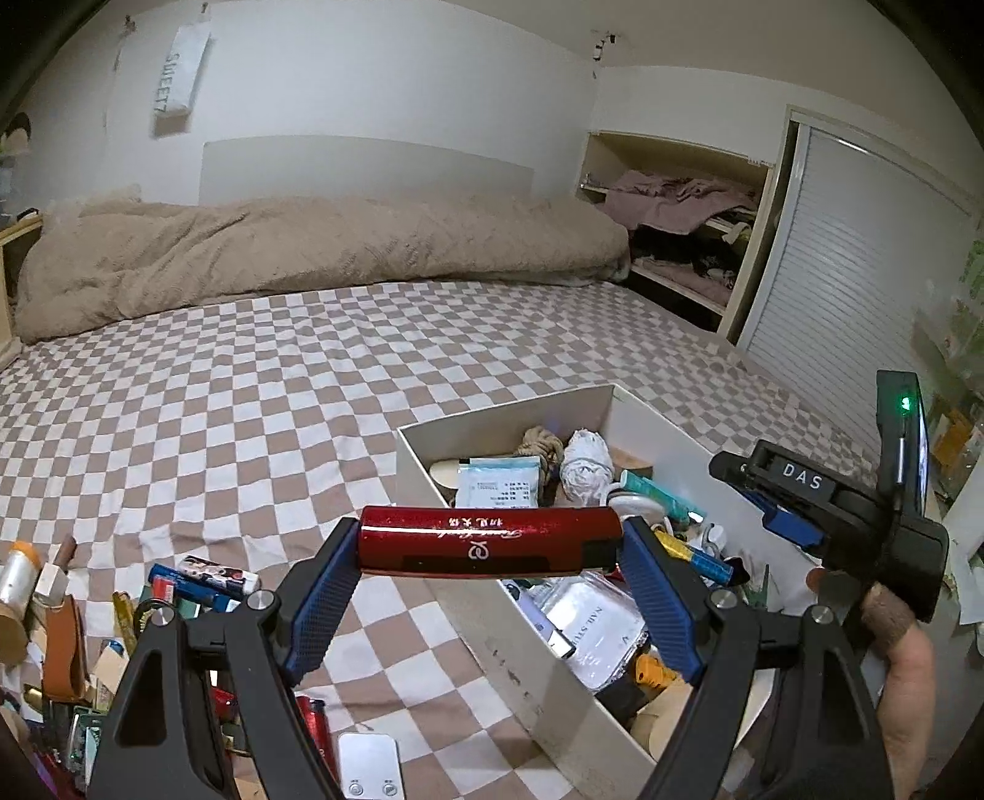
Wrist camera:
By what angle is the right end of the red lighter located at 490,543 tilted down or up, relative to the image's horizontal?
0°.
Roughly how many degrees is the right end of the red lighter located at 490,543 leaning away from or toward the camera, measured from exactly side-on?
2° away.
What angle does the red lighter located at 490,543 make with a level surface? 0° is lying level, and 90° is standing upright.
9°.
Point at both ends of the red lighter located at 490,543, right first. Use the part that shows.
622,537 and 358,539
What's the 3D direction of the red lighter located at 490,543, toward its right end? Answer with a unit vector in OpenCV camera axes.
x=1.00, y=0.00, z=0.04
